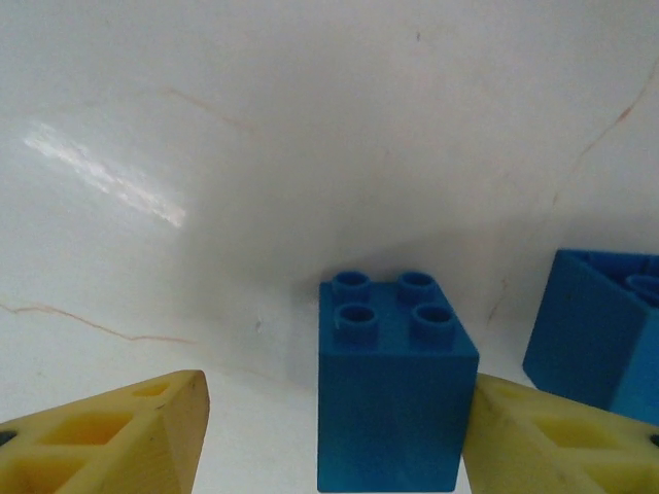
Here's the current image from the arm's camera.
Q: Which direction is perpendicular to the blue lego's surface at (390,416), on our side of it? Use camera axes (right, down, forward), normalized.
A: x=0.02, y=0.38, z=-0.92
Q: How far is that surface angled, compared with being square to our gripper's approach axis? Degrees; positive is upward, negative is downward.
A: 4
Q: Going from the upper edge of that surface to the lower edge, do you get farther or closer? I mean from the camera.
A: Farther.
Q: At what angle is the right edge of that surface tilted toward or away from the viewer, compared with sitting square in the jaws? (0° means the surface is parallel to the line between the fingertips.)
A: 2° away.
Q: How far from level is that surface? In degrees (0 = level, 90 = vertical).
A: 1°.
